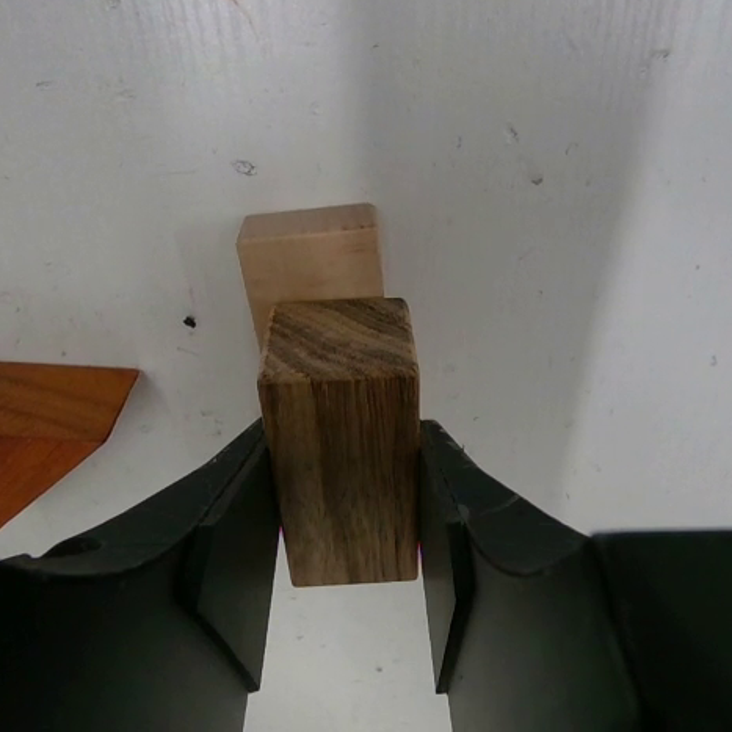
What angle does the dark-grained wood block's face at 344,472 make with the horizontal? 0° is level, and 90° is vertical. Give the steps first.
Normal (right, down, forward): (0.03, 0.54, -0.84)
Up: (0.04, 0.55, -0.83)
Result: 1 degree

